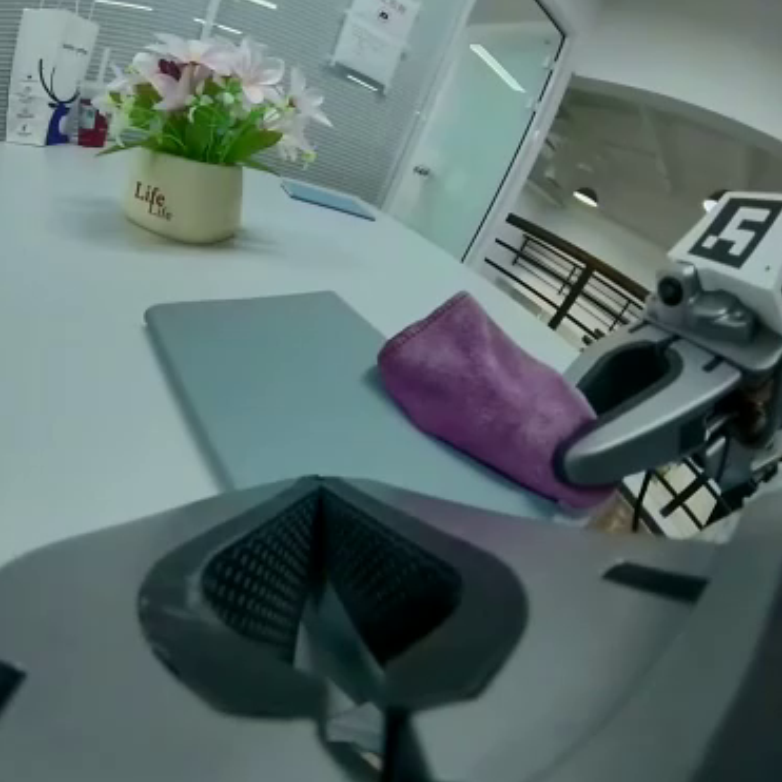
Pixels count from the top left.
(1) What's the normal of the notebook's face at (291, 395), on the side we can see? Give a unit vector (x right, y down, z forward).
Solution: (0.45, -0.69, -0.57)
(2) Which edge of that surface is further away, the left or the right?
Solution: right
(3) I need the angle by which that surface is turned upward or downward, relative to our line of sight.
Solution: 44° up
